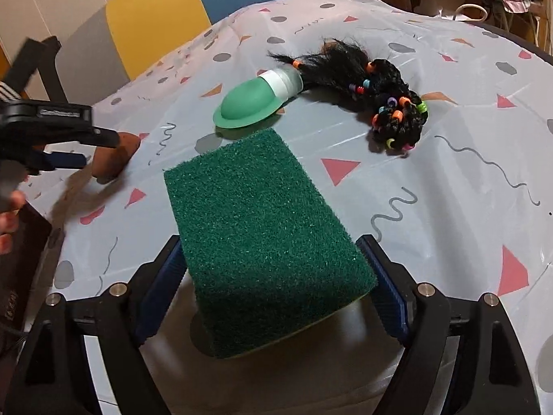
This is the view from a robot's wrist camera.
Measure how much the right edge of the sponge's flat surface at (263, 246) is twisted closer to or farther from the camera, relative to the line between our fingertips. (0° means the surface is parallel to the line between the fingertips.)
closer to the camera by 6 degrees
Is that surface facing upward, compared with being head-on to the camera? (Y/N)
Y
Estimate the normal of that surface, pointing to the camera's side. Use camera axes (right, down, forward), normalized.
[-0.08, -0.55, -0.83]
